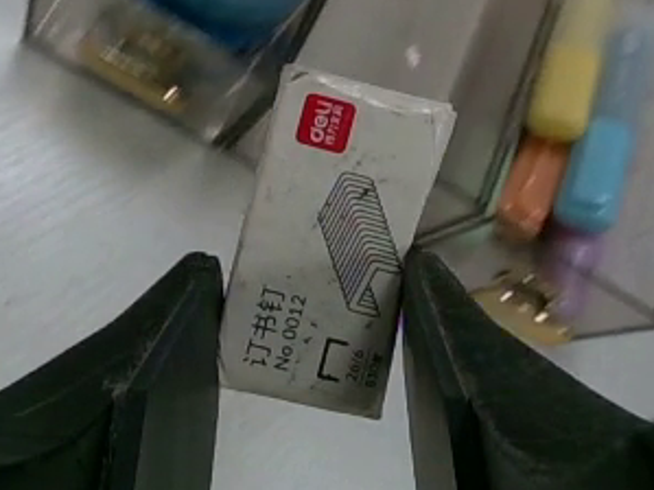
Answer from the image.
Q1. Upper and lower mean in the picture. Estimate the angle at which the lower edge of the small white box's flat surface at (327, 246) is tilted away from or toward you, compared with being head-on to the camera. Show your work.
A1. Normal (right, down, forward): [0.04, 0.13, -0.99]
Result: away from me by 7°

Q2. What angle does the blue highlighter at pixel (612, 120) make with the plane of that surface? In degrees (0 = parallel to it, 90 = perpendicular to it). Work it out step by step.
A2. Ends: upper (645, 6); lower (580, 231)
Axis, lower to upper (right, down, forward): [0.39, -0.82, 0.42]
Other normal: [0.04, 0.13, -0.99]
Result: 30°

